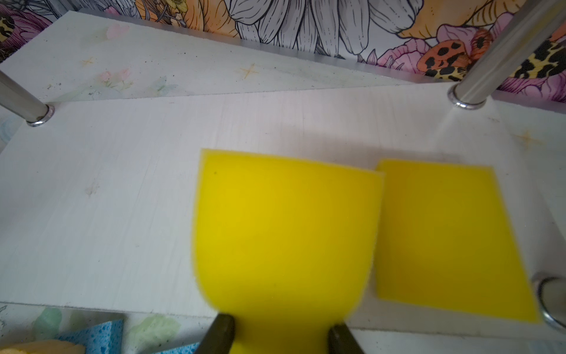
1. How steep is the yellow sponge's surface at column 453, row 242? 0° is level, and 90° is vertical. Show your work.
Normal (right, down, forward): (-0.06, -0.45, -0.89)
Up: (-0.07, -0.46, -0.89)
Result: 1°
